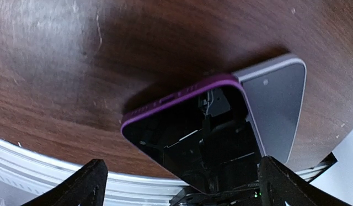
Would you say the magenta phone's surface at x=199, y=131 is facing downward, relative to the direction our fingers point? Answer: yep
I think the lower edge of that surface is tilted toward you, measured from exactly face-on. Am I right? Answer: nope
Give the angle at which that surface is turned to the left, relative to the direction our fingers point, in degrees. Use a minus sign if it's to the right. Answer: -5
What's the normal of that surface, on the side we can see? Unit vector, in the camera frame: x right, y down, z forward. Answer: [0.08, 0.68, -0.73]
